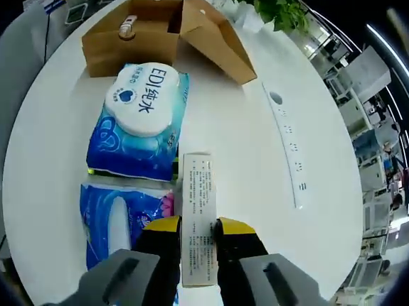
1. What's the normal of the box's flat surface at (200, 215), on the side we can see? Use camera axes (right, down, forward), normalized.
(0.18, -0.55, -0.82)
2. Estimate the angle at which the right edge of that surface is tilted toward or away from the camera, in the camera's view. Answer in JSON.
{"direction": "away", "degrees": 9}
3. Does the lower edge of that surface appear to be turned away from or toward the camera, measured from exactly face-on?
toward
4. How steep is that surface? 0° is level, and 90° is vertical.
15°
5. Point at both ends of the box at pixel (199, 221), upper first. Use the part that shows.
(199, 153) and (198, 287)
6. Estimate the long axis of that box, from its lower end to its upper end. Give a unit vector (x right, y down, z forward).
(-0.01, -0.84, 0.55)
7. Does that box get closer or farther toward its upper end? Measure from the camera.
farther
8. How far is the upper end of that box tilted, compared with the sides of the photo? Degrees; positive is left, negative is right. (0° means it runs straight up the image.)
0
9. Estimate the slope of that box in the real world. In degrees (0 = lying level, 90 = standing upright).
13°
